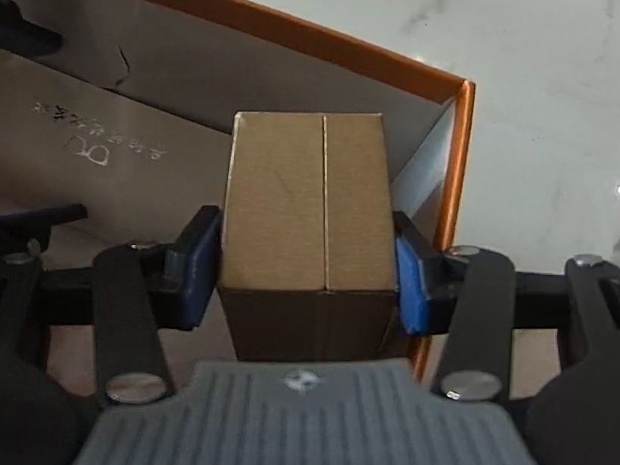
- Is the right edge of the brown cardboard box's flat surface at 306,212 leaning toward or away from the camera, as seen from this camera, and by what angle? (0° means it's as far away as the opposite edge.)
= toward the camera by 2 deg
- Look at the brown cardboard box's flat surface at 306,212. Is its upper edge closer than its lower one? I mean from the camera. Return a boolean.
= false
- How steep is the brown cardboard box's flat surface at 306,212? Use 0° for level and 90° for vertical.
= 12 deg
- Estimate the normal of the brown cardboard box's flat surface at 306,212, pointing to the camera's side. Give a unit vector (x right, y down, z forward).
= x=-0.03, y=-0.38, z=-0.92
